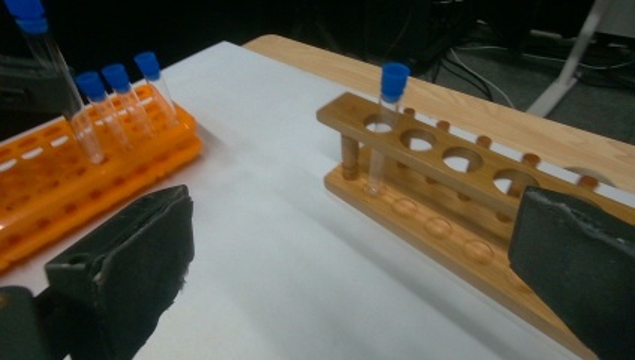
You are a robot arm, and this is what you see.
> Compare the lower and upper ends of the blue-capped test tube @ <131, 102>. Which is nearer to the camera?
upper
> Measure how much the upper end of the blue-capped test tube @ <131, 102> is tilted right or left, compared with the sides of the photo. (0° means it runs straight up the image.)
left by 30°
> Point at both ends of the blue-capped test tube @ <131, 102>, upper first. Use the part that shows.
<109, 65> and <150, 136>
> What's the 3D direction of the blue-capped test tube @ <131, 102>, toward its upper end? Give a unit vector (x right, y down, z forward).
(-0.03, -0.62, -0.78)
